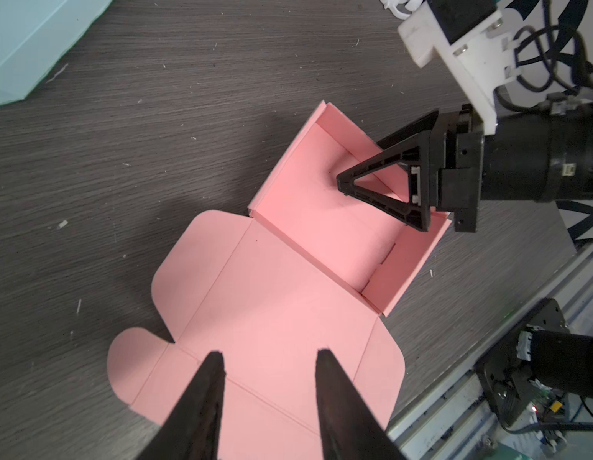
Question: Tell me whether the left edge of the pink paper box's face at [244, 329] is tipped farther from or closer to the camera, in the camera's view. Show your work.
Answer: Normal (right, down, forward): (0.42, -0.10, -0.90)
Result: Closer

